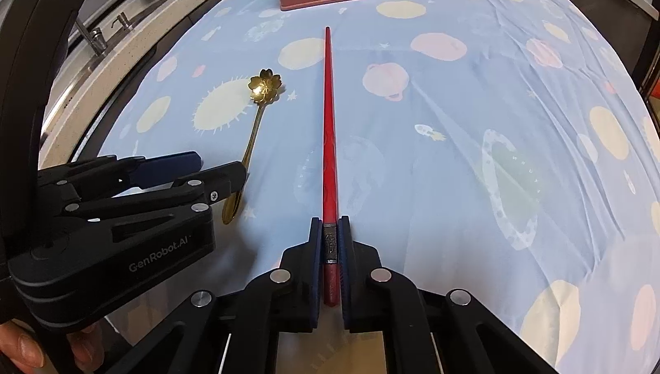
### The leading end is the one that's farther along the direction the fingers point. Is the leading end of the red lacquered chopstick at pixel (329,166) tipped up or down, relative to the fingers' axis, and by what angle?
41 degrees up

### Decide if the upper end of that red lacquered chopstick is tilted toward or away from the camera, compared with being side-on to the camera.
away

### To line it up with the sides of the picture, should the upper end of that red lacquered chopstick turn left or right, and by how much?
turn it 1 degree right

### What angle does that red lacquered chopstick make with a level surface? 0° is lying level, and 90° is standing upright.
2 degrees

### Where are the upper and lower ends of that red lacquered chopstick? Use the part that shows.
(327,27) and (331,306)

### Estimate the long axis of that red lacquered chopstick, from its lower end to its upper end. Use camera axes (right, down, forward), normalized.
[-0.01, -0.87, 0.49]

